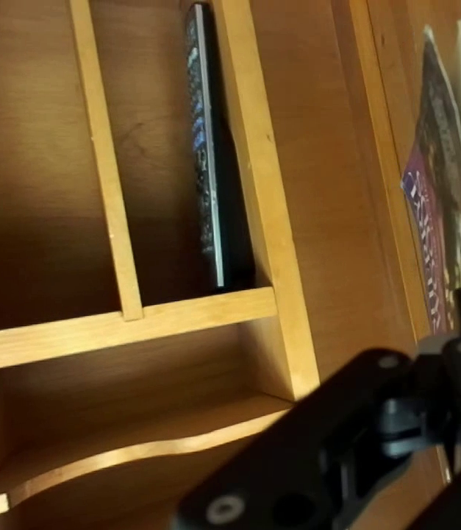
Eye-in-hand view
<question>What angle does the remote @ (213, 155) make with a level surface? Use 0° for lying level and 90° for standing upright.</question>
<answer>2 degrees</answer>
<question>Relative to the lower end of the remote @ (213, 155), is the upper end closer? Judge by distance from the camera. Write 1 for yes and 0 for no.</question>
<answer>0</answer>
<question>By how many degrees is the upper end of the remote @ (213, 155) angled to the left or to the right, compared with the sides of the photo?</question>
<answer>left by 8 degrees</answer>
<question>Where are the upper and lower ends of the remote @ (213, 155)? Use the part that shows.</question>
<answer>(191, 3) and (232, 290)</answer>
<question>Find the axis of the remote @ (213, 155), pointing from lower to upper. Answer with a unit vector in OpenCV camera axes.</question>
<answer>(-0.13, -0.99, 0.09)</answer>
